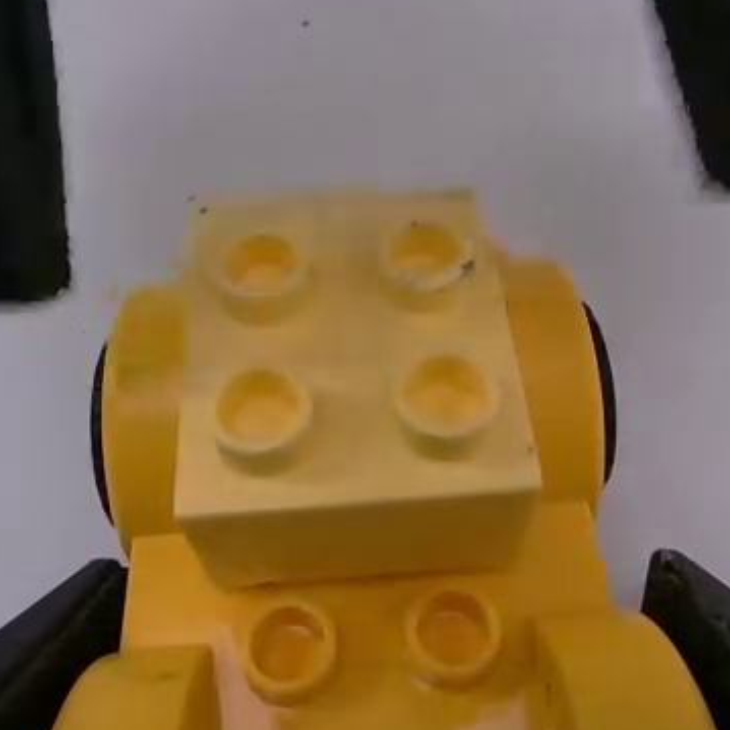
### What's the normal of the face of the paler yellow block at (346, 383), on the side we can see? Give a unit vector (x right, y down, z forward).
[-0.08, -0.43, -0.90]

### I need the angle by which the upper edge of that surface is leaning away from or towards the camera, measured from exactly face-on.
24° away

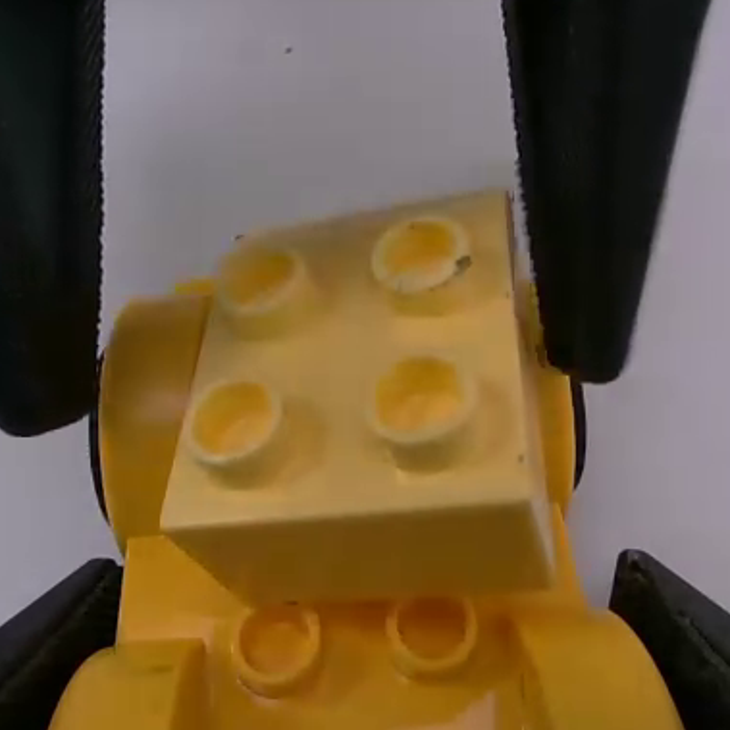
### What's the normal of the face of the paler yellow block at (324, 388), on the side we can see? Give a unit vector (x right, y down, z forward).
[-0.26, -0.51, -0.82]

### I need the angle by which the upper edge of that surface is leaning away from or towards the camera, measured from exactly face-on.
31° away

